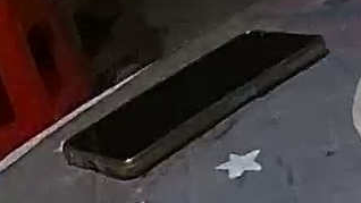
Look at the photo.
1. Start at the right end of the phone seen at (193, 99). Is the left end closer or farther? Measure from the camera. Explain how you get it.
Ends: left (74, 175); right (316, 27)
Axis, right to left (right, down, forward): (-0.76, 0.44, -0.48)
Result: Closer.
